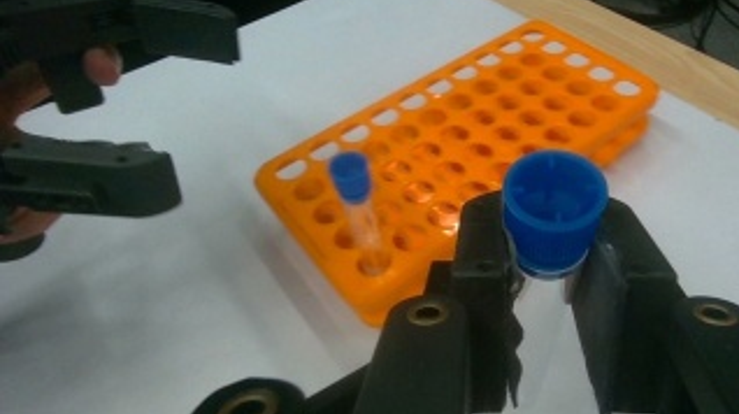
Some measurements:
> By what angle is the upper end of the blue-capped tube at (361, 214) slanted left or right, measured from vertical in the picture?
left by 15°
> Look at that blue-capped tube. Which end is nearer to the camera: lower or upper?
the upper end
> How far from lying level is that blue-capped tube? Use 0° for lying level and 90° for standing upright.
85°
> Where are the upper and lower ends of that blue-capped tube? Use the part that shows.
(344, 152) and (378, 275)
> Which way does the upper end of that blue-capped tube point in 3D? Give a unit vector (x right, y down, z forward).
(-0.15, -0.60, -0.79)
